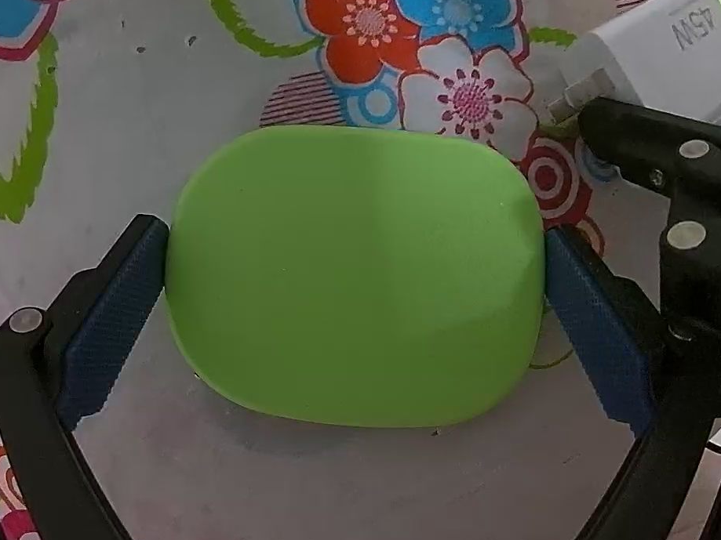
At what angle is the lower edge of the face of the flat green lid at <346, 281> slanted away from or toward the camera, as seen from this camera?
away by 4°

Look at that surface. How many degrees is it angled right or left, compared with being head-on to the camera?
0°

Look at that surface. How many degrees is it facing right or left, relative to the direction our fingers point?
0°

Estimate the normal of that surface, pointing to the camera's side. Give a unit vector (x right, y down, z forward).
(0.03, 0.04, -1.00)

